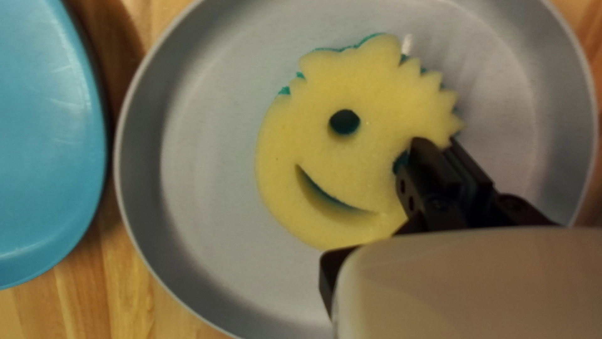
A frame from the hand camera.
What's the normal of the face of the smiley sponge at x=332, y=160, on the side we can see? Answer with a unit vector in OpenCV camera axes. x=-0.10, y=0.32, z=-0.94
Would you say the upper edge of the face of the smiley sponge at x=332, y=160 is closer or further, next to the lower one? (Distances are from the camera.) Closer
